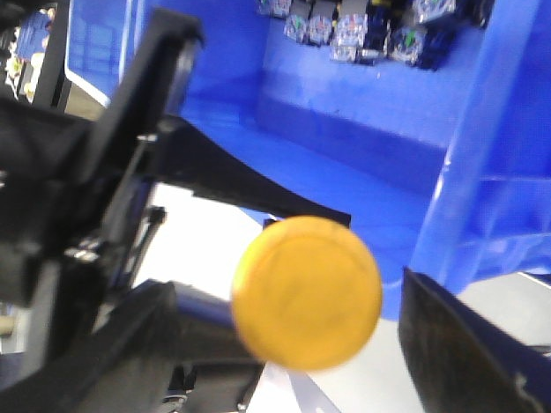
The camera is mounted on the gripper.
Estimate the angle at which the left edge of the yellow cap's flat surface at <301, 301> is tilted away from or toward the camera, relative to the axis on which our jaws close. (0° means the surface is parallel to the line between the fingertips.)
toward by 2 degrees
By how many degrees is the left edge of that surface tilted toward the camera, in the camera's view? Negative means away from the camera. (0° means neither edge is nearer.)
4
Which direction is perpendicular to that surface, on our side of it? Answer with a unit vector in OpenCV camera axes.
(0.00, 0.00, -1.00)
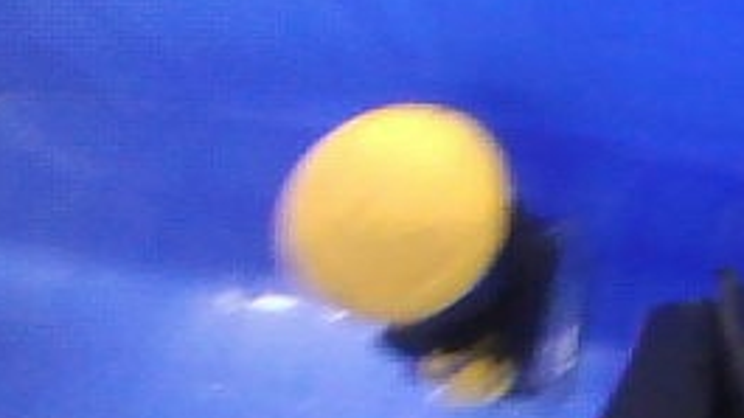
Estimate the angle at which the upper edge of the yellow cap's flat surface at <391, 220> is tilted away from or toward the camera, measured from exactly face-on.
away by 13 degrees
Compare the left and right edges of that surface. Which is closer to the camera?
right
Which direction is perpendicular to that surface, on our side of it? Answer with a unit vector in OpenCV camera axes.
(-0.34, -0.22, -0.92)
